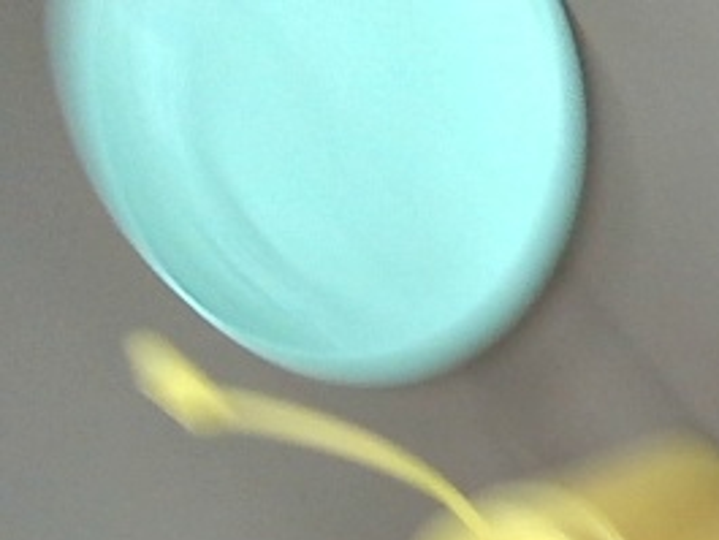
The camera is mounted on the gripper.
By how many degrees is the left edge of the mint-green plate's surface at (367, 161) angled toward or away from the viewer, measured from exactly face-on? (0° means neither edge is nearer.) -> 33° away
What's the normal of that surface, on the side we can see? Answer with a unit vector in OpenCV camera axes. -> (-0.55, -0.03, -0.83)
